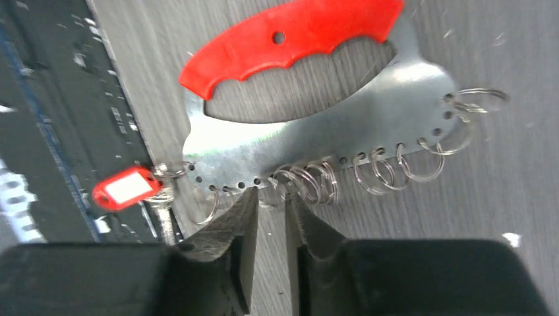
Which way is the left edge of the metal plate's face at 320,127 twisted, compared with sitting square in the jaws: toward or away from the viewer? away from the viewer
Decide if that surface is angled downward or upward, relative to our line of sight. downward
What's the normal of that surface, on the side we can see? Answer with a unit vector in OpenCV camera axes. (-0.15, 0.27, -0.95)
